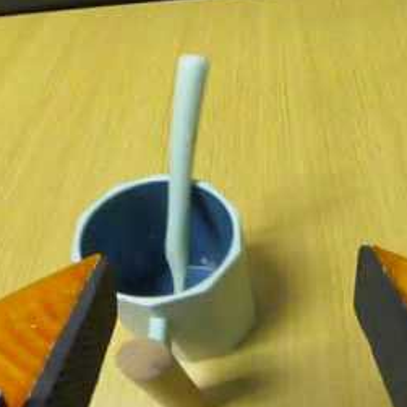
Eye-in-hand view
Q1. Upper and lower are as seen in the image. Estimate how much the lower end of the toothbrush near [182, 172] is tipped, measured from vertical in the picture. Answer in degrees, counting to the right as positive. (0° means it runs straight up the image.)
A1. -4

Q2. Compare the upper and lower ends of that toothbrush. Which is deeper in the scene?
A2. lower

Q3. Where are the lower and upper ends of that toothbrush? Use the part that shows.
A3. [175, 290] and [190, 53]

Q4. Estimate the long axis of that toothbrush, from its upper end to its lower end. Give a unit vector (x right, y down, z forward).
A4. [-0.07, 0.90, 0.42]

